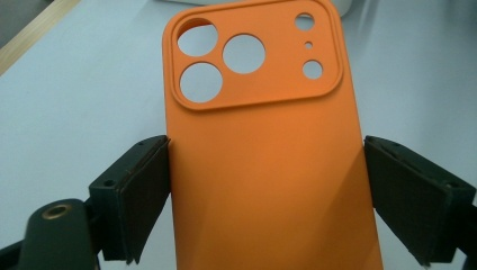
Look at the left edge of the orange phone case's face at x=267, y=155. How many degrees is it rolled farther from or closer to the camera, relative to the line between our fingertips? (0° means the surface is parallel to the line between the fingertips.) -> 4 deg farther
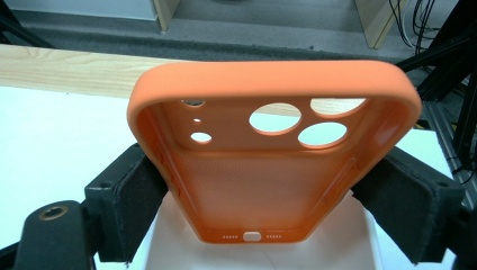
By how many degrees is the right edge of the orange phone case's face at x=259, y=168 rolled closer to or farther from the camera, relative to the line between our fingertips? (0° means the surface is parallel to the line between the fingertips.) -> 1 deg closer
